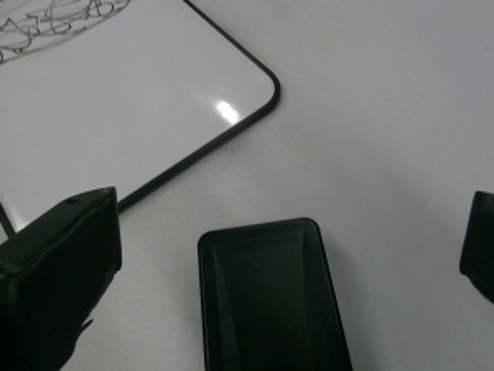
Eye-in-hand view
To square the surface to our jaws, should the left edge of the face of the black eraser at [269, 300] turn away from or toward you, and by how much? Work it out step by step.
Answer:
Normal (right, down, forward): [-0.06, -0.41, -0.91]
Line between the fingertips: [1.00, 0.01, -0.01]
Result: Turn it 3 degrees toward me
